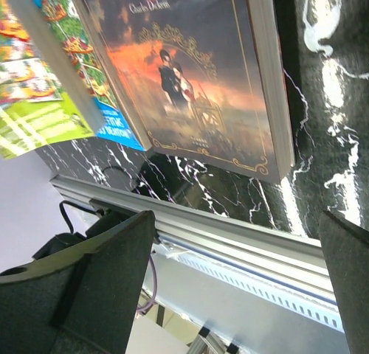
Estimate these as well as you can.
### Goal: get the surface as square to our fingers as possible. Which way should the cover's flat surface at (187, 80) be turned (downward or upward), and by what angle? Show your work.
Normal (right, down, forward): (-0.64, 0.61, -0.46)
Fingers: (0.12, -0.76, 0.64)
Result: turn it 3 degrees down

